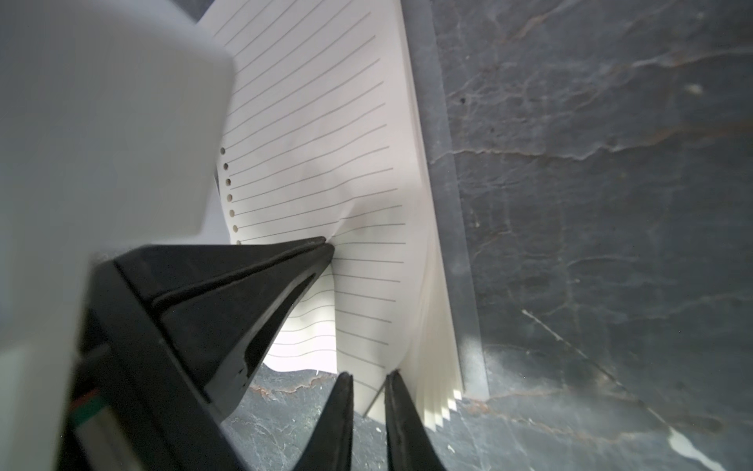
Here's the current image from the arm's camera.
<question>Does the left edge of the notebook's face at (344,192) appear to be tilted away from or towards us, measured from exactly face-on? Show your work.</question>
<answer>Normal (right, down, forward): (-0.48, 0.17, -0.86)
Result: away</answer>
